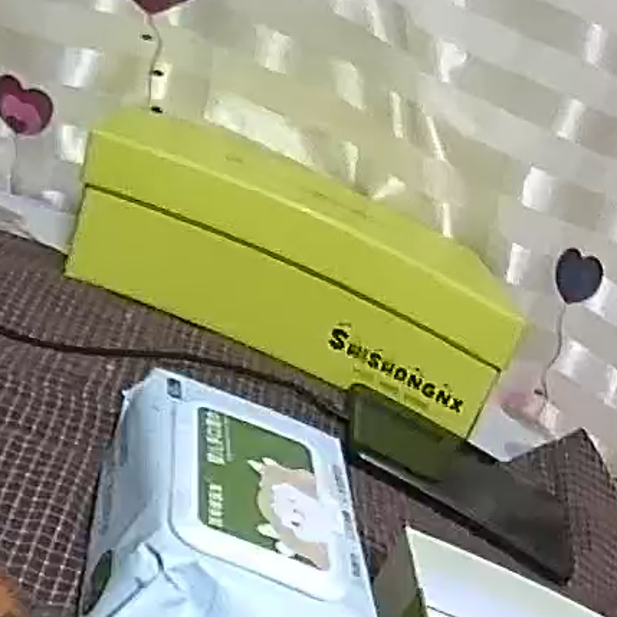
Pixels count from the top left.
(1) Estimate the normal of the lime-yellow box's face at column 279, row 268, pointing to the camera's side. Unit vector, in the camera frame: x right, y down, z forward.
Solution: [0.03, 0.30, -0.95]
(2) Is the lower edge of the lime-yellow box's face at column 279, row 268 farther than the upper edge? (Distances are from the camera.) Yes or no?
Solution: Yes
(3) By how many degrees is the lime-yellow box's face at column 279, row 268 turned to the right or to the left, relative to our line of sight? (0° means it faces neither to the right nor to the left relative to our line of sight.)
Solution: 0°
